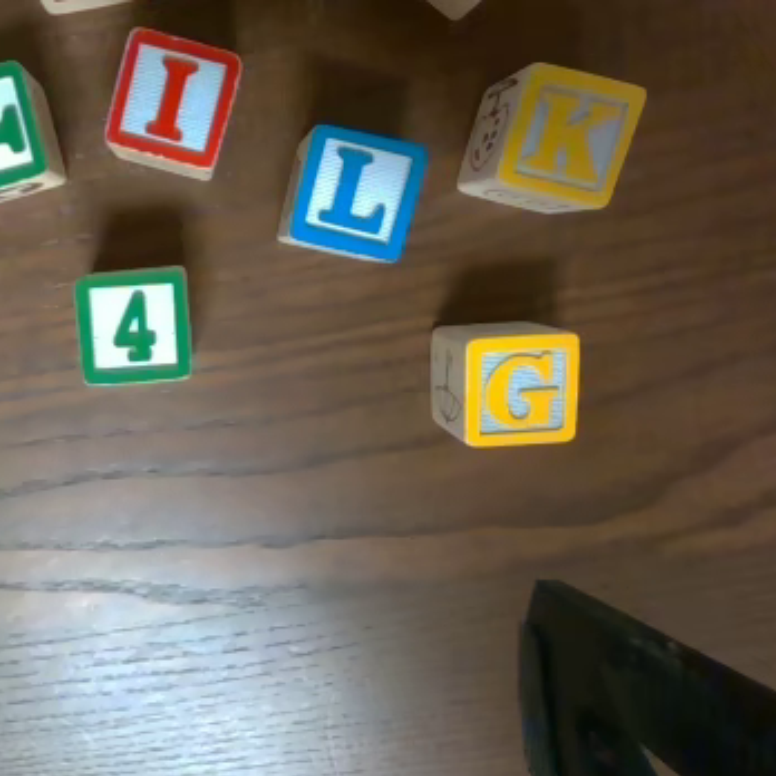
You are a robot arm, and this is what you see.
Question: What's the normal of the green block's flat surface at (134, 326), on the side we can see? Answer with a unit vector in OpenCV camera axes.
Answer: (0.25, 0.18, -0.95)

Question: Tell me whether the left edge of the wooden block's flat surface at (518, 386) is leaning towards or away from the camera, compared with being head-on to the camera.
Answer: Towards

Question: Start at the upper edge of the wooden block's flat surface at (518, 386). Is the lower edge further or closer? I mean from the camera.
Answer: Further

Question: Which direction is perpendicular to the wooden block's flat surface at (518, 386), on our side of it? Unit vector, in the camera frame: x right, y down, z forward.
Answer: (0.22, 0.18, -0.96)

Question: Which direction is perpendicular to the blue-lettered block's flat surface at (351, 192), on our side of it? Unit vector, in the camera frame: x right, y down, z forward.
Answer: (0.24, 0.17, -0.96)

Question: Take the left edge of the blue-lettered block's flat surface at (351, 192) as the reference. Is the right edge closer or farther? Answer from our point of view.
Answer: Farther

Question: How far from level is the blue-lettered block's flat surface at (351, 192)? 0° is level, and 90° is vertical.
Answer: 1°

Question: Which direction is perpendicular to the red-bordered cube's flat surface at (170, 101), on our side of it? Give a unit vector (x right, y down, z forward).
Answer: (0.24, 0.18, -0.95)

